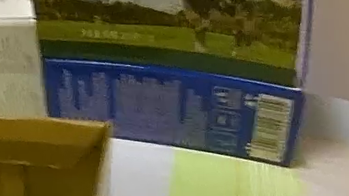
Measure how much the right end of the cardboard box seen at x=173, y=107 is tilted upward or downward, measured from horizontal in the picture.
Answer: 12° down
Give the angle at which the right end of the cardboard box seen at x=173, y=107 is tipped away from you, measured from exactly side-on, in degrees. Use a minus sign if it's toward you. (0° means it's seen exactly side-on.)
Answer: 1
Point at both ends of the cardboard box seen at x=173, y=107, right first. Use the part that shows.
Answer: x=299, y=138 and x=43, y=85
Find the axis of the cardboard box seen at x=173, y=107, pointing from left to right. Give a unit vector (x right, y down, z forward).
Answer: x=0.99, y=0.15, z=0.01
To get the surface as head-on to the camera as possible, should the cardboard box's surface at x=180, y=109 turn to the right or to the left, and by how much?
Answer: Turn it 4° right
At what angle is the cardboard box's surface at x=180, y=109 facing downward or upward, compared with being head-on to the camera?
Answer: 29° down
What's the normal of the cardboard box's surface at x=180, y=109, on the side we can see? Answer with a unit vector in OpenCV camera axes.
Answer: x=-0.06, y=0.47, z=-0.88
